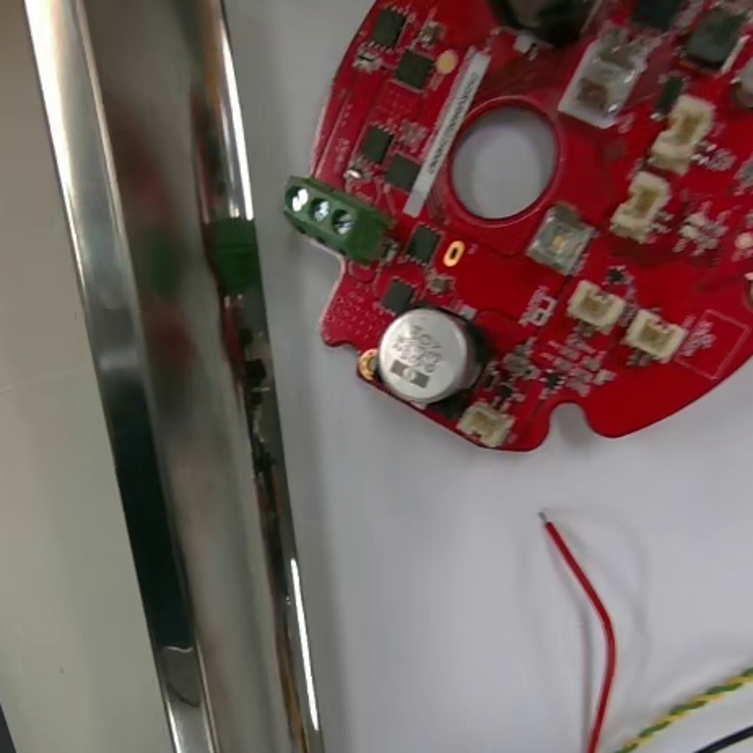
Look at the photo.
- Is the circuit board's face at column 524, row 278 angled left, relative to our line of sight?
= Yes.
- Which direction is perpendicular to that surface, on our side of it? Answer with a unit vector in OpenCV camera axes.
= (-0.36, 0.00, -0.93)
